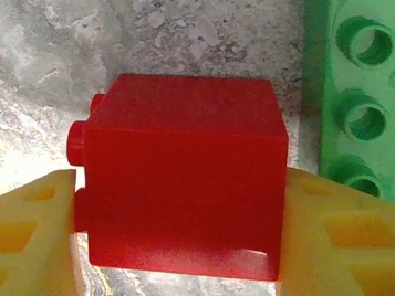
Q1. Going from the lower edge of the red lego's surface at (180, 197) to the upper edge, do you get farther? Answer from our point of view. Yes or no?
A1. No

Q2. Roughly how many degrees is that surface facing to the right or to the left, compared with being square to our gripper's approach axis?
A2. To the left by 5 degrees

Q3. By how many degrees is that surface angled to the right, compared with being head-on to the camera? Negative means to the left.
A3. -5

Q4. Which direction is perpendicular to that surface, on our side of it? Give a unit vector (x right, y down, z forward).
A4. (-0.04, 0.41, -0.91)

